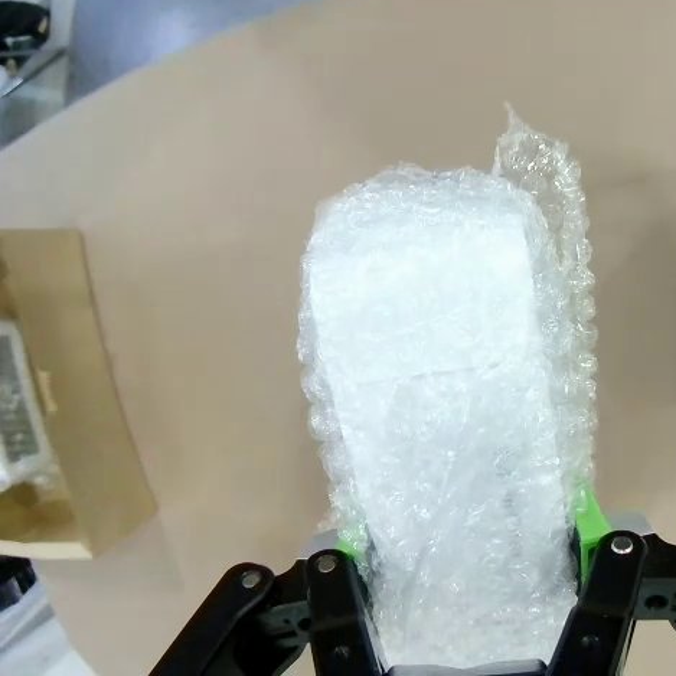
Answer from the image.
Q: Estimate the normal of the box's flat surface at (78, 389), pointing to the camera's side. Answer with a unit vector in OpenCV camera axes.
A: (0.91, -0.19, -0.37)
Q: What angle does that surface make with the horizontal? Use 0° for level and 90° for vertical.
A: 89 degrees
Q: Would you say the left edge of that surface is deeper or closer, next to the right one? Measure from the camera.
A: closer
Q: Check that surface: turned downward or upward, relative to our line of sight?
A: up
